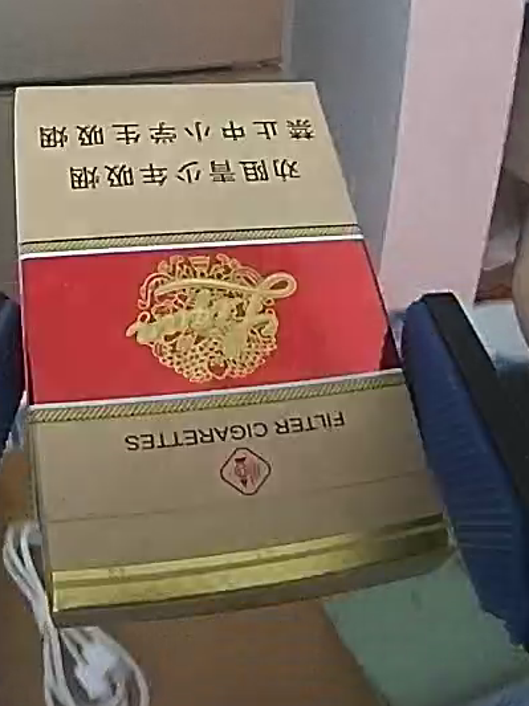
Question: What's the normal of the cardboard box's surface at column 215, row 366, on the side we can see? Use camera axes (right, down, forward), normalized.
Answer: (0.19, -0.38, -0.91)

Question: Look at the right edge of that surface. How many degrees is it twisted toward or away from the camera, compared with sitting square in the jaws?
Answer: 7° away

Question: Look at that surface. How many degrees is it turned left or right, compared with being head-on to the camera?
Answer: 8° right

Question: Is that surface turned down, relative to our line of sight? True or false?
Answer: false

